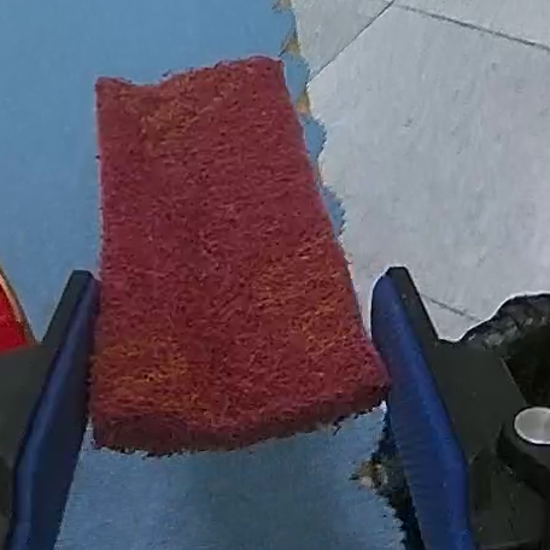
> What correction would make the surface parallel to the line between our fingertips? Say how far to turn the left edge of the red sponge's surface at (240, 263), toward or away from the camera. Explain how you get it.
Normal (right, down, forward): (-0.05, -0.55, -0.83)
Line between the fingertips: (1.00, 0.00, 0.05)
Result: turn it toward the camera by 5°
